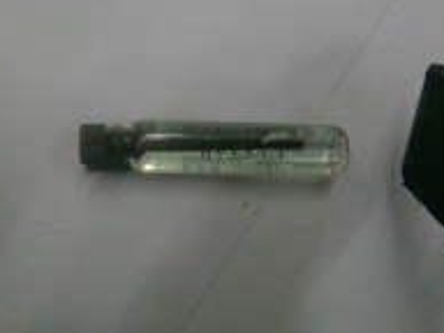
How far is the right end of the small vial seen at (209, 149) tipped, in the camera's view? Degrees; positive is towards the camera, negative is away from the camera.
-10
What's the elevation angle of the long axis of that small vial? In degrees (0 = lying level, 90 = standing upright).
1 degree
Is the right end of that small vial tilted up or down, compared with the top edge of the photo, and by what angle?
Down by 1 degree
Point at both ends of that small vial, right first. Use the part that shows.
(348, 152) and (79, 146)
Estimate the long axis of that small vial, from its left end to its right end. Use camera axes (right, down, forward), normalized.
(0.98, 0.01, 0.20)
